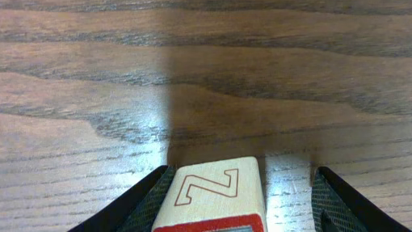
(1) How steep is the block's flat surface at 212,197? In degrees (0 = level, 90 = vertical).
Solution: 89 deg
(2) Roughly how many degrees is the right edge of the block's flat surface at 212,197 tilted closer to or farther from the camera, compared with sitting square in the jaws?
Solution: Closer by 9 deg
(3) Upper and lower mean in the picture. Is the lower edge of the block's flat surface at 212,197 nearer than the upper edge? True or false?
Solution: True
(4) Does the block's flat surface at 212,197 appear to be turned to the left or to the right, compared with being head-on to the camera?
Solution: Left
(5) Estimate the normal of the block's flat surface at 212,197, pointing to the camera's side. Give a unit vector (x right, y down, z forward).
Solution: x=-0.18, y=-0.93, z=-0.32
